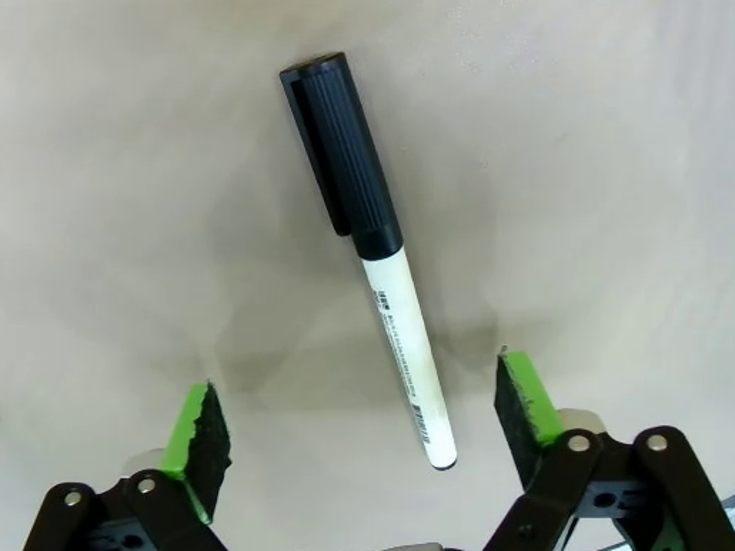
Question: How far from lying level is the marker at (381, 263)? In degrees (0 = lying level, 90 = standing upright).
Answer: 3 degrees

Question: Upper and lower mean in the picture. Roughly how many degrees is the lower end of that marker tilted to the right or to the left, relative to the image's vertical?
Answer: to the right by 19 degrees

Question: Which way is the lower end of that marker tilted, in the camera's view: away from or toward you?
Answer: away from me

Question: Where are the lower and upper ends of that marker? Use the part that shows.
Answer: (450, 467) and (308, 60)

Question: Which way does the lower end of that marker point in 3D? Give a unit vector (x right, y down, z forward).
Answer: (0.30, 0.80, 0.52)

